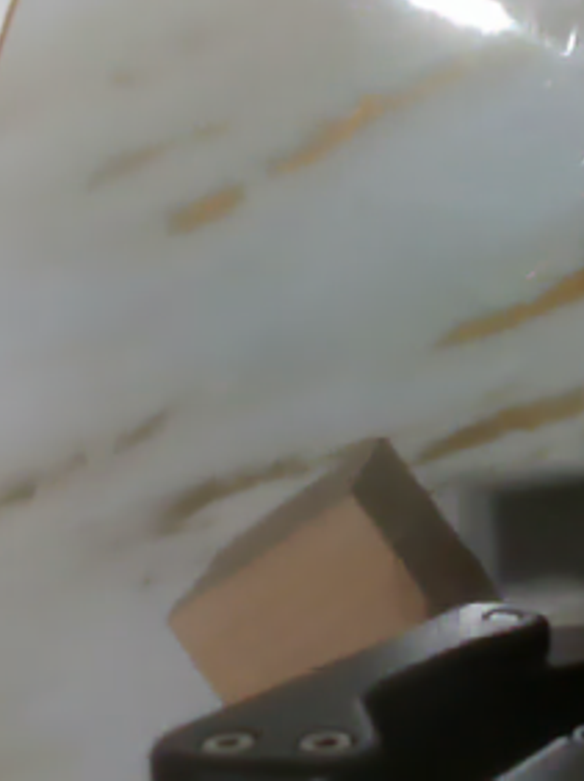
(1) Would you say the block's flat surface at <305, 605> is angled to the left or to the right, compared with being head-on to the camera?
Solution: left
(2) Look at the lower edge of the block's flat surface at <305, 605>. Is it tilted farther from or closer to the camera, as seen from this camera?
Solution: farther
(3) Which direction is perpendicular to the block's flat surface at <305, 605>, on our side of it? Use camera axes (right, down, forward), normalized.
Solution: (-0.22, 0.18, -0.96)
